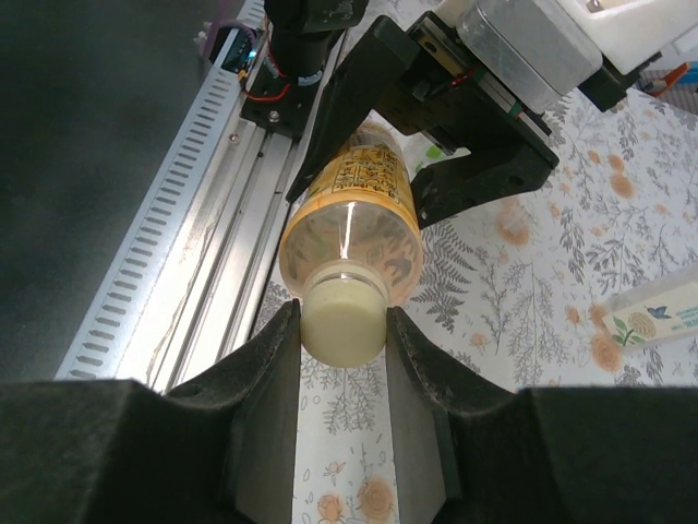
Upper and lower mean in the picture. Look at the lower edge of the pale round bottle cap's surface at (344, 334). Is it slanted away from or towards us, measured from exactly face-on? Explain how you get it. Normal (right, down, forward): (-0.02, 0.43, -0.90)
Result: away
